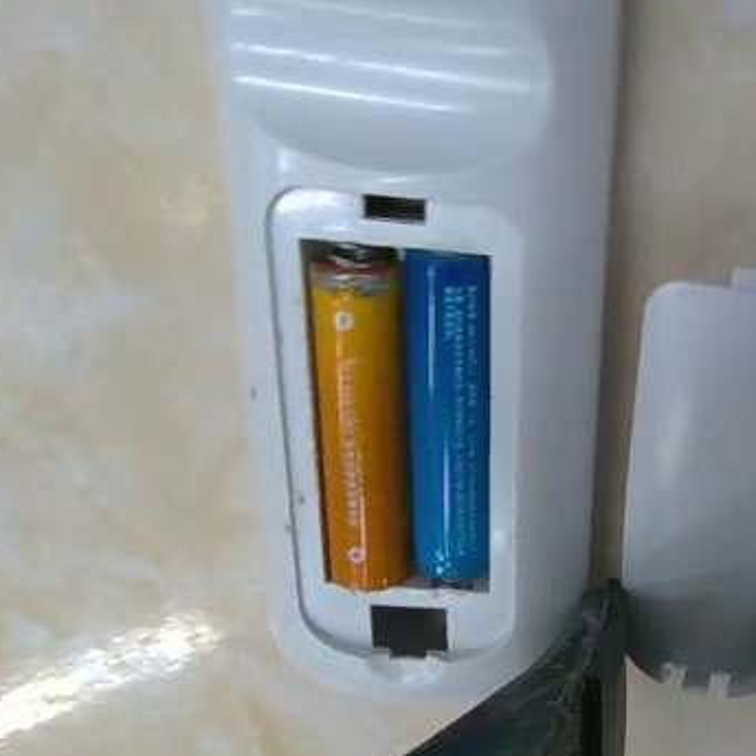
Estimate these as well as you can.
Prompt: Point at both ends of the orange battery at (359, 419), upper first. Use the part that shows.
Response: (353, 244) and (365, 591)

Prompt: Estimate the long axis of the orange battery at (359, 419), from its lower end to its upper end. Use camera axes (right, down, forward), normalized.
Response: x=-0.01, y=-0.94, z=-0.33

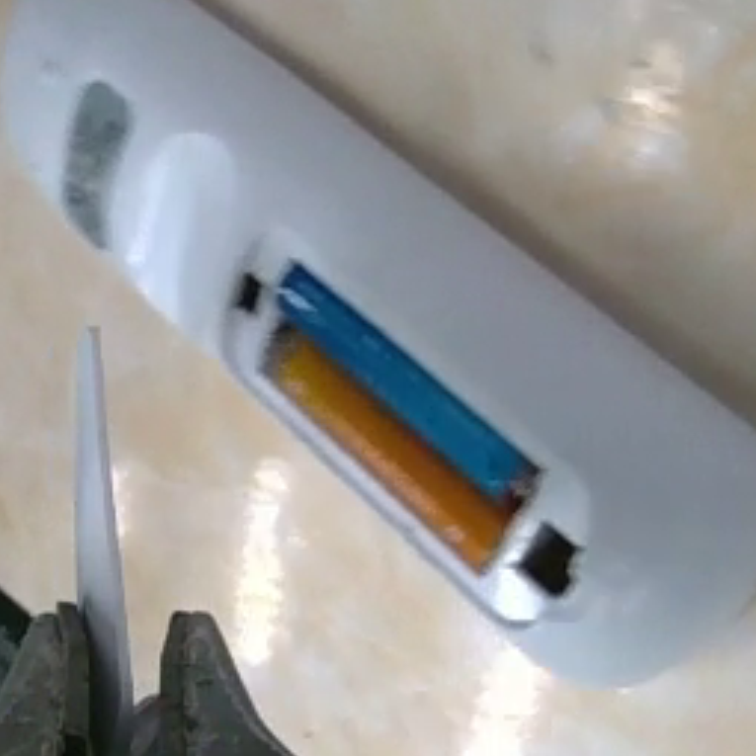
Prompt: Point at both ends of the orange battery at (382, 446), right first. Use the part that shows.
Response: (499, 551) and (267, 343)

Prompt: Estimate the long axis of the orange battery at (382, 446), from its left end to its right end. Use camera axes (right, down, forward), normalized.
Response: x=0.69, y=0.60, z=-0.40

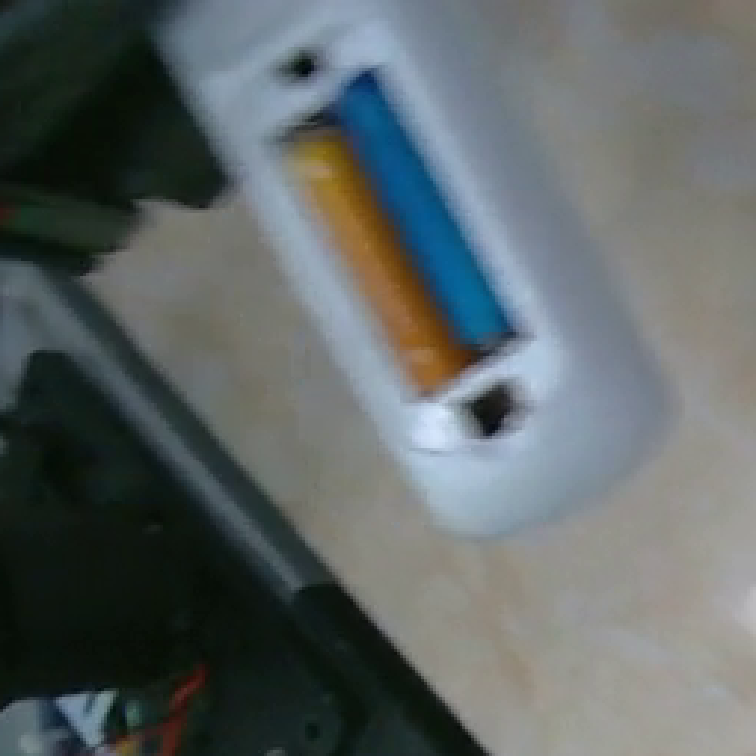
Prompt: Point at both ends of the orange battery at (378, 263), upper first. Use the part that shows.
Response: (306, 129) and (444, 386)

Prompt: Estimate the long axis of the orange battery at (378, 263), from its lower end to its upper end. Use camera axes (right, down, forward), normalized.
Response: x=-0.43, y=-0.87, z=0.24

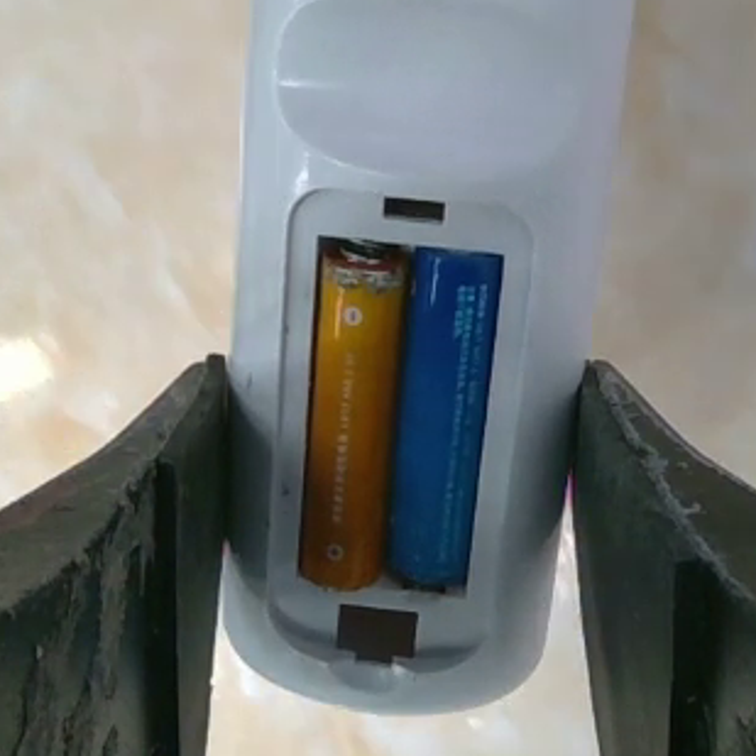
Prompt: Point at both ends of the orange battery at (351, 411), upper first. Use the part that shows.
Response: (361, 242) and (341, 589)

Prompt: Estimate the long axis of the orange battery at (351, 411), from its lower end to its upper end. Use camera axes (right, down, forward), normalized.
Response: x=0.06, y=-0.93, z=-0.36

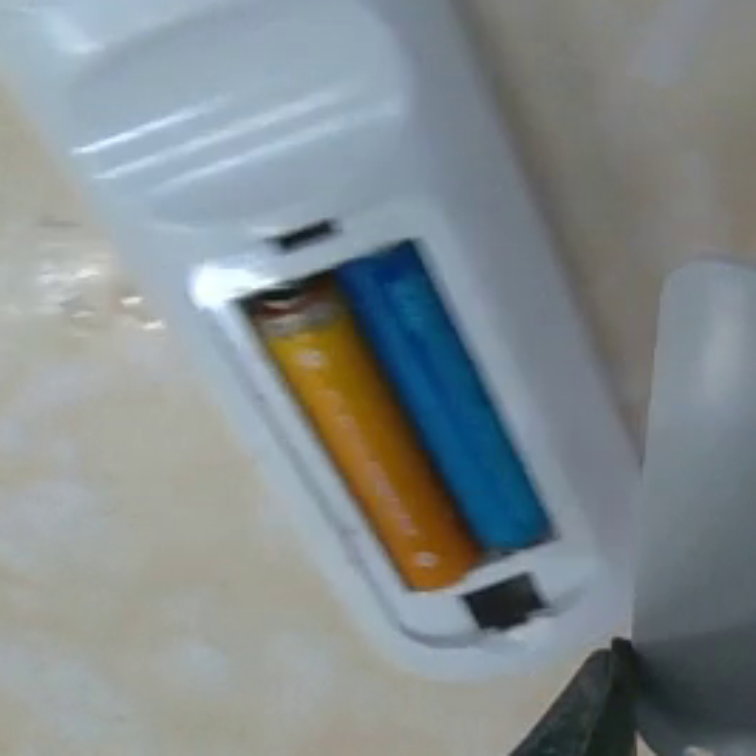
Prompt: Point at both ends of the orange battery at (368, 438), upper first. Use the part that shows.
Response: (279, 286) and (453, 584)

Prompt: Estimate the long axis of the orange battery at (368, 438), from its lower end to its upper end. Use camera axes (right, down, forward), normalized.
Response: x=-0.41, y=-0.79, z=-0.46

